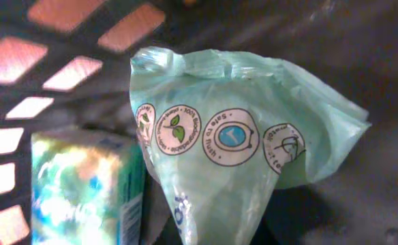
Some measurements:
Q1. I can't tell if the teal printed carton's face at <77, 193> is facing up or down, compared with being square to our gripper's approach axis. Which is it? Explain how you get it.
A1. Normal (right, down, forward): (-0.34, 0.06, -0.94)
Fingers: (0.08, -0.44, 0.90)
Result: Up.

